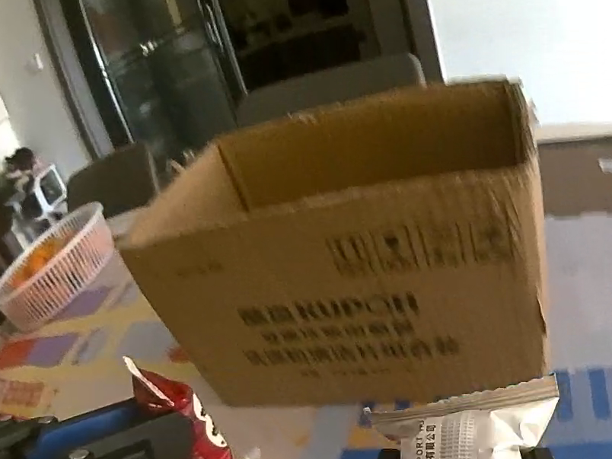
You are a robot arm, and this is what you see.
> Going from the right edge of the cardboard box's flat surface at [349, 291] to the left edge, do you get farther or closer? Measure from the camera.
Farther
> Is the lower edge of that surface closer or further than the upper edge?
Further
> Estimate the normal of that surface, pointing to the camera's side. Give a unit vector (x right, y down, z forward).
(-0.29, 0.58, -0.76)
